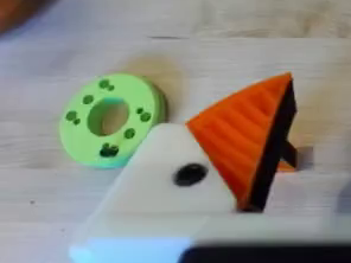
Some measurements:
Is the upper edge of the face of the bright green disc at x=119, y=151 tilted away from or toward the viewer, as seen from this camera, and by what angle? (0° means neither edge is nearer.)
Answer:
Away from the viewer by 16 degrees.
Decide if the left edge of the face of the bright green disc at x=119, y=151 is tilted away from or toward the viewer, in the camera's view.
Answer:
Away from the viewer.
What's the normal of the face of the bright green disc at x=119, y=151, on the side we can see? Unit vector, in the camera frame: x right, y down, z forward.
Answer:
(-0.41, -0.27, -0.87)
